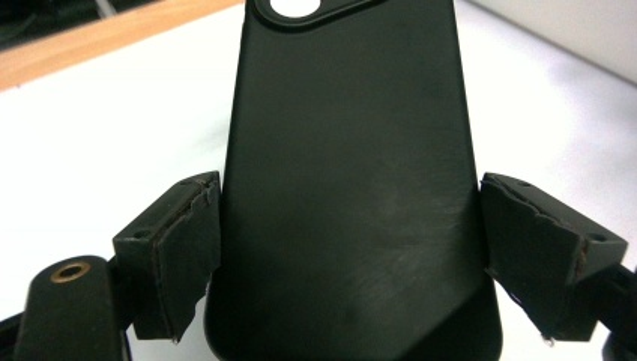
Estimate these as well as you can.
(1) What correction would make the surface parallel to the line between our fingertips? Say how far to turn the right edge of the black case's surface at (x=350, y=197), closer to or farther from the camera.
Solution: Turn it 1° closer to the camera.
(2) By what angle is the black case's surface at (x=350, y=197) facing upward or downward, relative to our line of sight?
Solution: 14° up.
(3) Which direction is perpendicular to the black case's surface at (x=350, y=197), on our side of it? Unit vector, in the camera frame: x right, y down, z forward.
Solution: x=0.02, y=-0.28, z=-0.96
